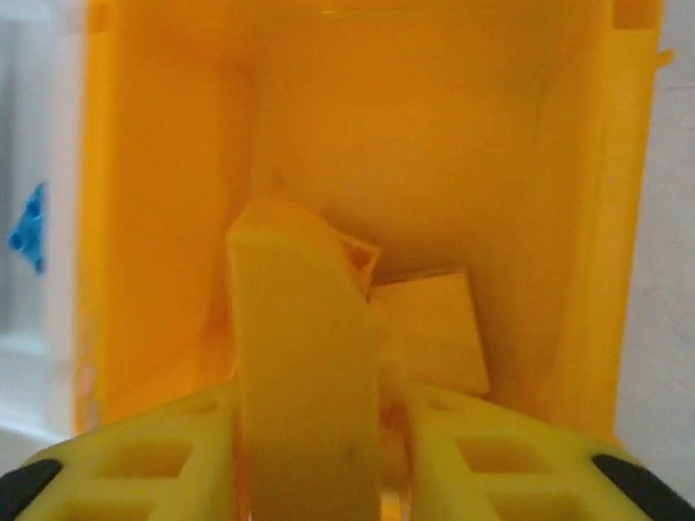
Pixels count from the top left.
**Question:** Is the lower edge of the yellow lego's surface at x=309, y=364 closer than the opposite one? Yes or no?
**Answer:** No.

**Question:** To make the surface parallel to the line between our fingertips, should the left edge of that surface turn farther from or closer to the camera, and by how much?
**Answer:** Turn it closer to the camera by 3°.

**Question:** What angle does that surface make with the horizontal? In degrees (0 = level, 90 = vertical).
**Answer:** 13°.

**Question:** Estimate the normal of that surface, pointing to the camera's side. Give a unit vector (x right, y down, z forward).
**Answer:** [0.00, 0.26, -0.97]

